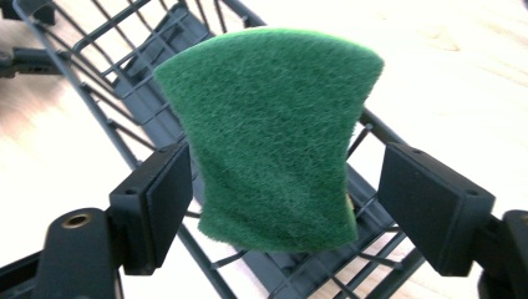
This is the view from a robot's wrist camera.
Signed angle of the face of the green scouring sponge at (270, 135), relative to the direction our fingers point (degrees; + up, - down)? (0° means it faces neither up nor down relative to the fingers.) -11
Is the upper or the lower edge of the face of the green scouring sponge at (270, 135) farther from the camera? lower
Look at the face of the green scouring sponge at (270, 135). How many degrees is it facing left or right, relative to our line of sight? left by 6 degrees
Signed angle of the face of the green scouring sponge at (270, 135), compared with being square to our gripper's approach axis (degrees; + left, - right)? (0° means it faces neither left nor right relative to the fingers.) 7
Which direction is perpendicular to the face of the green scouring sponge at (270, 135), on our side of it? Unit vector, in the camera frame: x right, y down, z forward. (-0.11, 0.48, -0.87)
